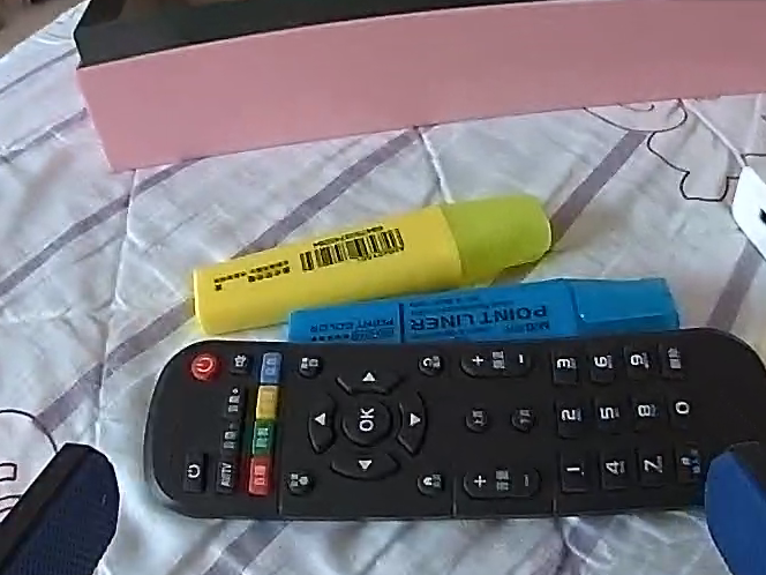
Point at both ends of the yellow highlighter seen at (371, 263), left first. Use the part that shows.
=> (193, 303) and (548, 222)
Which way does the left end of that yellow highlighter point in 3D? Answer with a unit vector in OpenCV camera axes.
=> (-0.97, 0.22, -0.05)
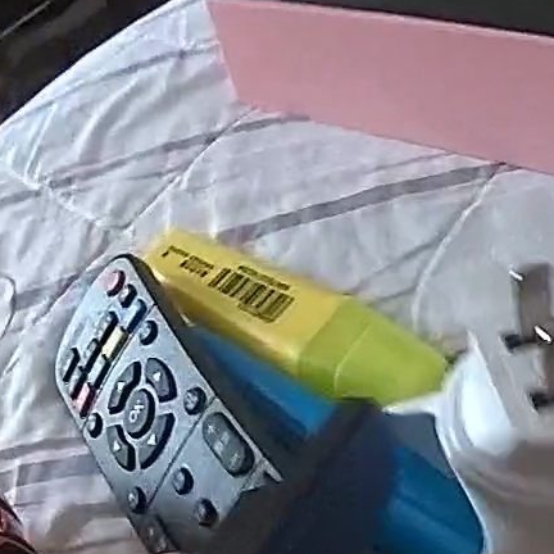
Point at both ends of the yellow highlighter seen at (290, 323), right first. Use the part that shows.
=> (437, 393) and (147, 245)
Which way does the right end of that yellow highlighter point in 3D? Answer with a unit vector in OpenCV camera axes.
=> (0.66, 0.29, -0.69)
